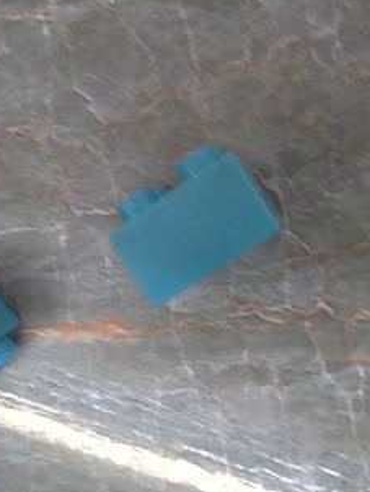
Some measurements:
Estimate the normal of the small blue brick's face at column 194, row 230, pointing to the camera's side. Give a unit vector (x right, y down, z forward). (-0.15, 0.12, -0.98)
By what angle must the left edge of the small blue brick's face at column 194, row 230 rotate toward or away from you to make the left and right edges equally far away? turn it toward me by 8°
